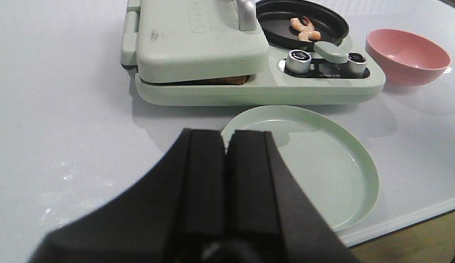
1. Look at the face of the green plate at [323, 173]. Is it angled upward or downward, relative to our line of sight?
up
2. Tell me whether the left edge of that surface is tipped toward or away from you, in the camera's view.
toward
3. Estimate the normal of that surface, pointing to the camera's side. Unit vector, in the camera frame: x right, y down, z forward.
(0.10, -0.70, -0.70)
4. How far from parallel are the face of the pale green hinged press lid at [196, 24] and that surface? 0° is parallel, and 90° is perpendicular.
6°
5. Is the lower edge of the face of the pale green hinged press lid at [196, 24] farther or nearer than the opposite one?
nearer
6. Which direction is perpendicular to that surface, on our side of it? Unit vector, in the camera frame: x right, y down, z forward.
(-0.01, -0.68, -0.73)
